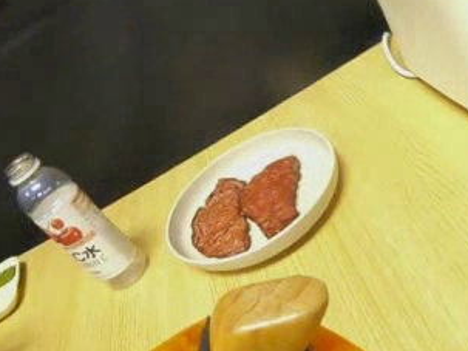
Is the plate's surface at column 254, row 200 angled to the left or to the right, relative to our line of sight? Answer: Left
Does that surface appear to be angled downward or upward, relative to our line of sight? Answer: Up
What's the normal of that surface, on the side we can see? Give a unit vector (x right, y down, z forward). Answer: [-0.54, -0.67, -0.52]
